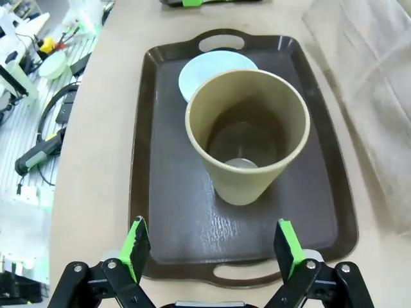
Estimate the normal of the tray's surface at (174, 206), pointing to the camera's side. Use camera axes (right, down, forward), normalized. (-0.12, -0.39, -0.91)
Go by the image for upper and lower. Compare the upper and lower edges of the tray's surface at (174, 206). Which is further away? The upper edge
